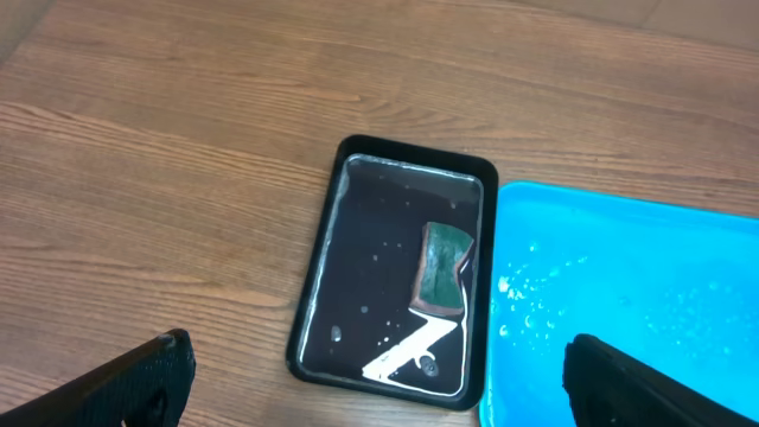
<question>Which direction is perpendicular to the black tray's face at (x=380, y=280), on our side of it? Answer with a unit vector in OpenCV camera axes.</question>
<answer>x=0.06, y=-0.37, z=-0.93</answer>
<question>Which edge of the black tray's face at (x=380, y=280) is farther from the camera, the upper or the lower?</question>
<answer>Upper</answer>
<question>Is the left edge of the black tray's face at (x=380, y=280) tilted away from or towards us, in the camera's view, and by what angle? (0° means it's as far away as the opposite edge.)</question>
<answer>4° towards</answer>
